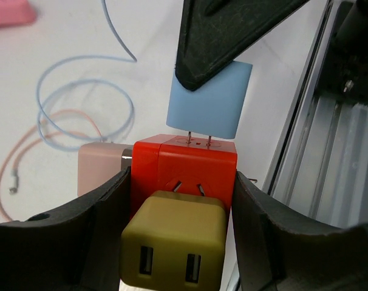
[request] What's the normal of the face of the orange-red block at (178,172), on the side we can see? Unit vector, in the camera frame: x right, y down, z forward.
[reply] (-0.19, 0.02, -0.98)
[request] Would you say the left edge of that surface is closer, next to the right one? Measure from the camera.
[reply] No
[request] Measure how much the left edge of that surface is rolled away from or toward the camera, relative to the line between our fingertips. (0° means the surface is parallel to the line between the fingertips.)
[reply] Away from the camera by 8 deg
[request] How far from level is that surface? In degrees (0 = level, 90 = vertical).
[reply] 27 deg
